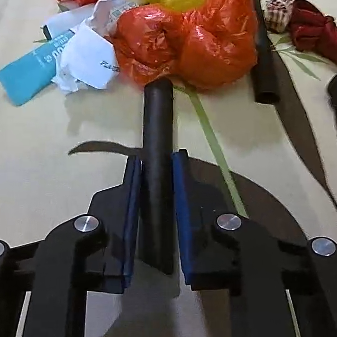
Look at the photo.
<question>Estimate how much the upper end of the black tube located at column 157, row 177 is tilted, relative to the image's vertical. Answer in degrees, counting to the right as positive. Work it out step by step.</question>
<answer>Ends: upper column 160, row 78; lower column 154, row 274
Result: 2</answer>
